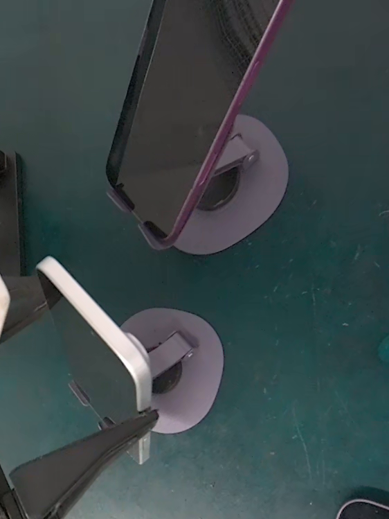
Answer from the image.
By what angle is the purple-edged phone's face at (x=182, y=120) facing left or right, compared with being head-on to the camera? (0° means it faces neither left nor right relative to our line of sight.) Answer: Left by 45°.
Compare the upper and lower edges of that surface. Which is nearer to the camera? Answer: Upper.
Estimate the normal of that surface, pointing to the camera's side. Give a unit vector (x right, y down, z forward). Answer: x=-0.68, y=0.24, z=-0.69
